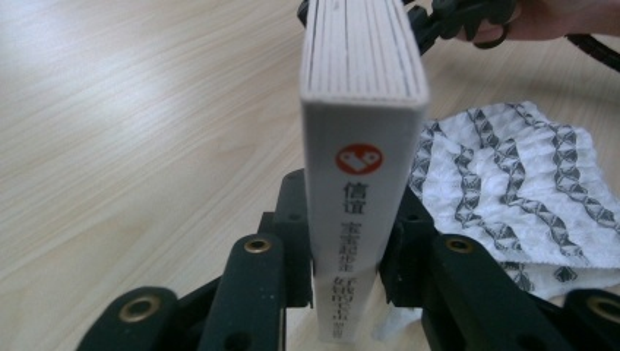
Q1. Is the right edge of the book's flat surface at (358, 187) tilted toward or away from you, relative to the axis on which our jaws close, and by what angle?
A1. 4 degrees toward me

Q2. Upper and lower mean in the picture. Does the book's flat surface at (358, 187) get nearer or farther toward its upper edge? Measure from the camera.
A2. nearer

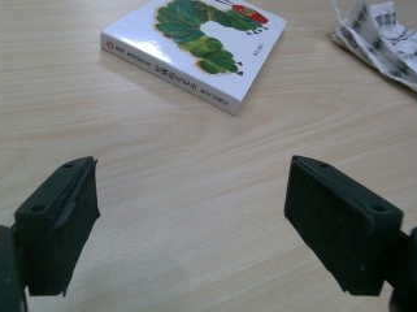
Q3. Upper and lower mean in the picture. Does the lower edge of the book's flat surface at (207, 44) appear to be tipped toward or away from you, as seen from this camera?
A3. toward me

